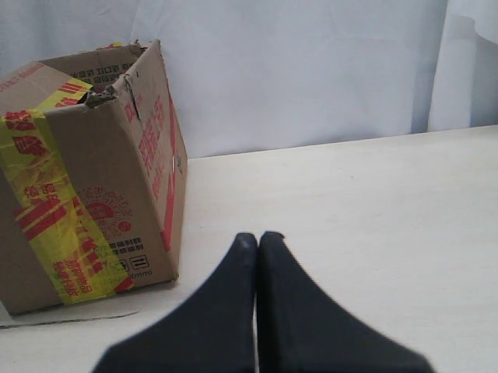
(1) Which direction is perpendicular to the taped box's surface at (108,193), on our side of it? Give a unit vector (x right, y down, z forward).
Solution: x=0.21, y=0.50, z=-0.84
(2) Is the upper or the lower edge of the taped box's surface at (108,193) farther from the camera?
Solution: the lower edge
